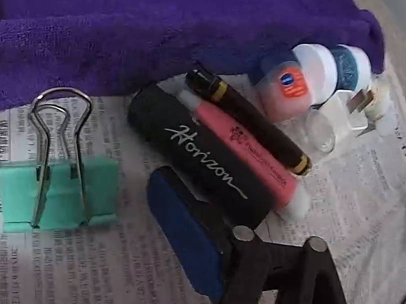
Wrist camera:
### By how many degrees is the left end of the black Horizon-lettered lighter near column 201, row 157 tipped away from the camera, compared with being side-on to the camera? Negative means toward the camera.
-7

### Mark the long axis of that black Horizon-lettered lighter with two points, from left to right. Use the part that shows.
column 133, row 98 and column 264, row 218

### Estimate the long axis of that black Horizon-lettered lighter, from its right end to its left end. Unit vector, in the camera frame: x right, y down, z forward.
[-0.75, -0.65, -0.11]

